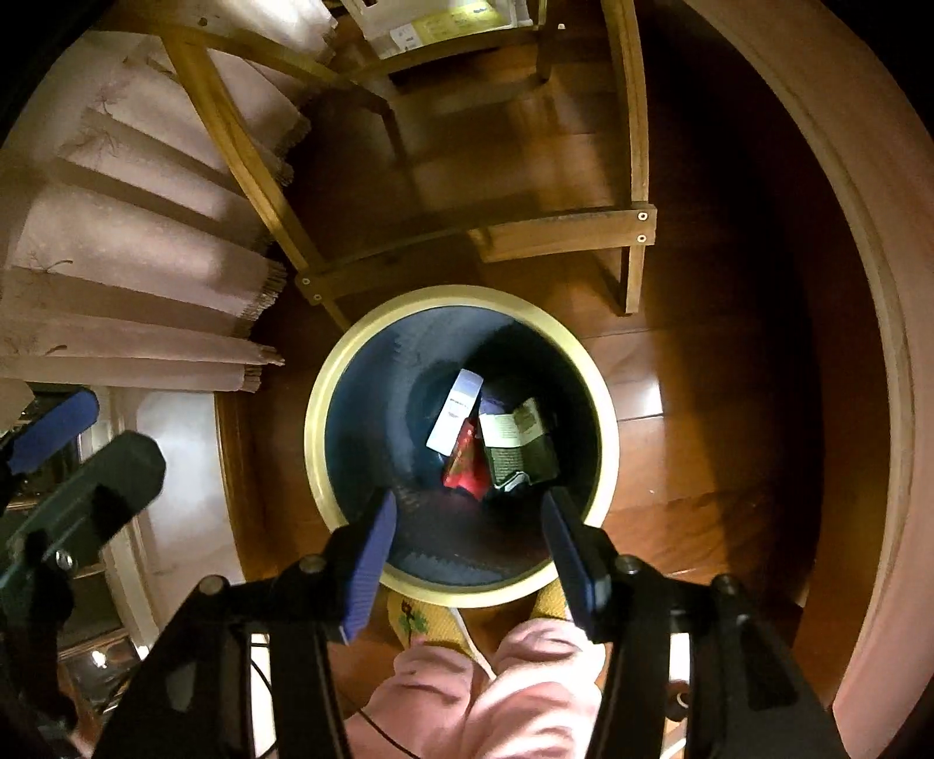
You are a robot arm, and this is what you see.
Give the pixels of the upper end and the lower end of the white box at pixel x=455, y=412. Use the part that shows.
x=473, y=372 and x=436, y=452
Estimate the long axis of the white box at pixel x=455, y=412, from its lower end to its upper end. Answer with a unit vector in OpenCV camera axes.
x=0.42, y=-0.91, z=-0.08
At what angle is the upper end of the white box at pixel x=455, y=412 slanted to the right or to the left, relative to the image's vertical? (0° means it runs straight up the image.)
Right by 25°
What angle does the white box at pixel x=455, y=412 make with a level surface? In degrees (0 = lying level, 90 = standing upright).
2°
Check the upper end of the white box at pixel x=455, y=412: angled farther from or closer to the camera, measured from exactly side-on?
Closer
